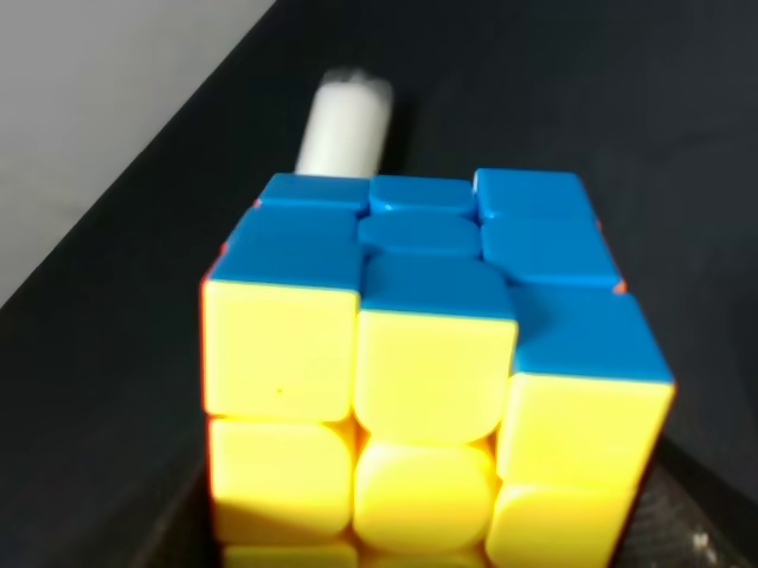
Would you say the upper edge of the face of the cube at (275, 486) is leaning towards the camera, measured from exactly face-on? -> yes
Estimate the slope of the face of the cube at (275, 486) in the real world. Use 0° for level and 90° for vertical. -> 45°
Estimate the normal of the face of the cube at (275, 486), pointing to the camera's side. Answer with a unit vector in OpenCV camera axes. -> [-0.05, 0.42, -0.90]
